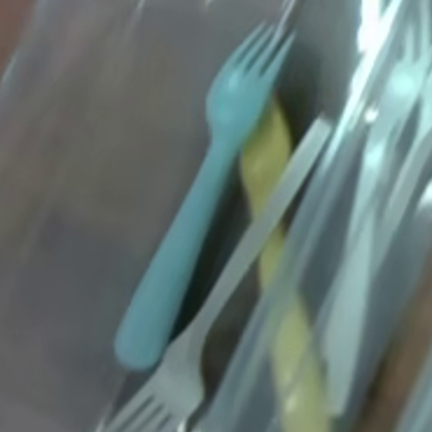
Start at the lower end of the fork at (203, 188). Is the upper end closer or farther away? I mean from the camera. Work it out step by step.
Ends: upper (271, 25); lower (129, 368)
Axis, lower to upper (right, down, forward): [0.32, -0.90, -0.29]
Result: Closer
